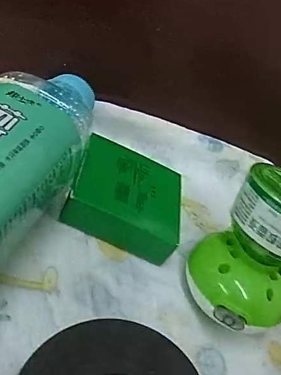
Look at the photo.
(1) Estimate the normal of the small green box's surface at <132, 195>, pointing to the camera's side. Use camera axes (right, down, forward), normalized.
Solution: [0.48, -0.64, -0.61]
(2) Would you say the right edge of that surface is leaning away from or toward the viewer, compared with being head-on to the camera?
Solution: Away.
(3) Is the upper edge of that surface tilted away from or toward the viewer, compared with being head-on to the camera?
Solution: Away.
